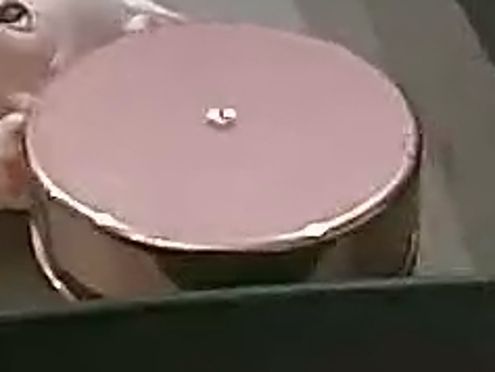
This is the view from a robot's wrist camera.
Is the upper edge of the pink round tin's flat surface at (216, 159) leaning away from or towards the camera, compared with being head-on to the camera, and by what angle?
Away by 52 degrees
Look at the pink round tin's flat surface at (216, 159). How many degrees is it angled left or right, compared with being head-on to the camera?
Left by 4 degrees
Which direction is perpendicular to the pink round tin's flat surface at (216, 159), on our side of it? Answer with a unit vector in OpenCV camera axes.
[-0.02, -0.77, -0.64]
